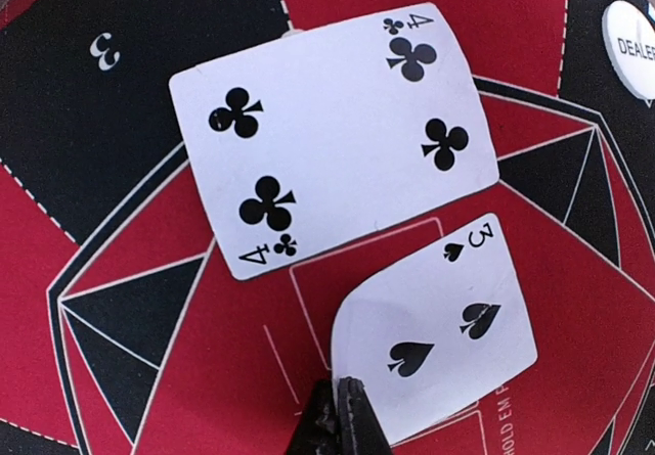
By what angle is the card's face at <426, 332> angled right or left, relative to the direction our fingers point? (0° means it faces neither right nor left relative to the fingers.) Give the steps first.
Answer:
Normal (right, down, forward): (0.11, 0.08, -0.99)
Fingers: (0.01, -0.45, 0.89)
Result: 8 degrees right
